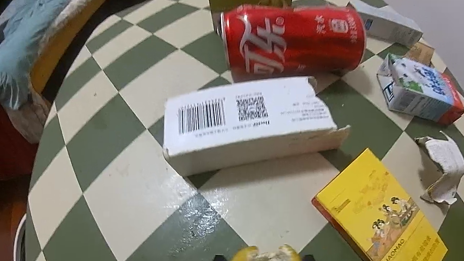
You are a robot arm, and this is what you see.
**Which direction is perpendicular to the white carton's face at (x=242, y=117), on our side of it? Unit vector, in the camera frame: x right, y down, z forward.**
[-0.10, -0.50, -0.86]

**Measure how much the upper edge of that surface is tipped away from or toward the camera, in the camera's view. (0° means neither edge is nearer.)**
Away by 33 degrees.

